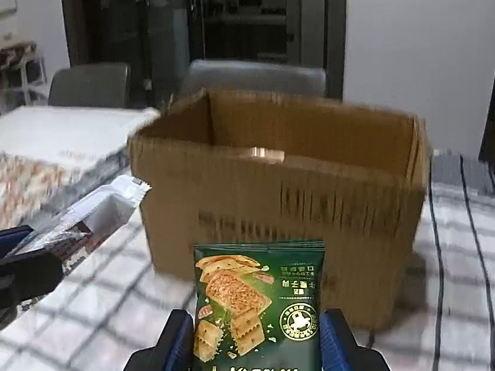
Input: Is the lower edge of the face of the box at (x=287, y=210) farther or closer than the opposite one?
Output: farther
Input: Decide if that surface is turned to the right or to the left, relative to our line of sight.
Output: left
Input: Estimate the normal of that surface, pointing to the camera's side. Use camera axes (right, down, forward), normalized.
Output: [-0.40, 0.48, -0.78]
